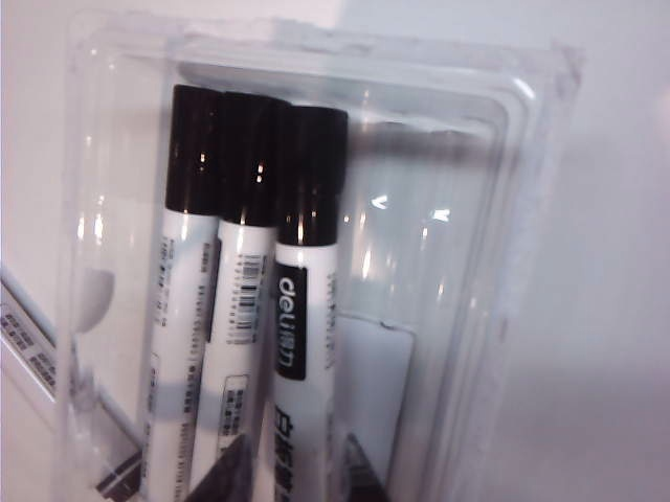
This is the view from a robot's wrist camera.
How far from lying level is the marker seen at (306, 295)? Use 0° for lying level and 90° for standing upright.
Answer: 4 degrees
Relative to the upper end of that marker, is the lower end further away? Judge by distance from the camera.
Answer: Yes
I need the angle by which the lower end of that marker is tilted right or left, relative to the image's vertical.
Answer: Left by 2 degrees
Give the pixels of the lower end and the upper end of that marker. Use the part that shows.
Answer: (301, 501) and (311, 107)
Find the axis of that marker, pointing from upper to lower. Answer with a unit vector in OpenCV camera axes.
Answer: [-0.03, 0.99, 0.10]
